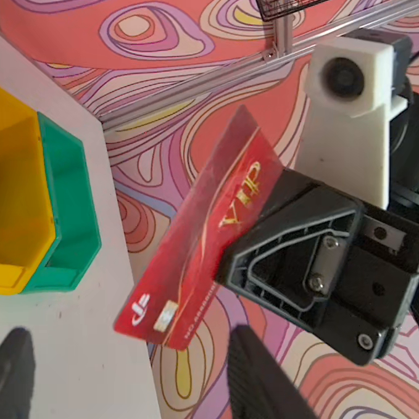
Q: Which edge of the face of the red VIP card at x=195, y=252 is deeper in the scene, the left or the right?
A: The right edge
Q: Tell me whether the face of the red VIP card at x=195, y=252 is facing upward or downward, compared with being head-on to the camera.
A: Downward
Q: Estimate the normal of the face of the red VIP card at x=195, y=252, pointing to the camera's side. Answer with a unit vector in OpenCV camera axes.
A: (0.76, 0.37, -0.53)
